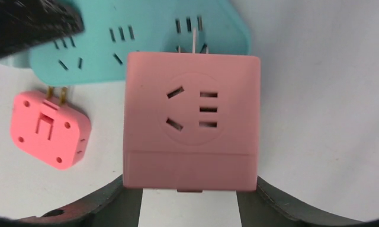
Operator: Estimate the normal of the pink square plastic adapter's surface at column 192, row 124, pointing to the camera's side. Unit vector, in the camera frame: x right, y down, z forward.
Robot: [-0.01, -0.09, -1.00]
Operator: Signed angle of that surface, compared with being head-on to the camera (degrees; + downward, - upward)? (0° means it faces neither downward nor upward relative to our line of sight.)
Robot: -2
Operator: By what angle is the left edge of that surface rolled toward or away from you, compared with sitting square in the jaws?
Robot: 1 degree toward
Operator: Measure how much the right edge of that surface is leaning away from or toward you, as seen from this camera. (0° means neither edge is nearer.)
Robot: 0 degrees
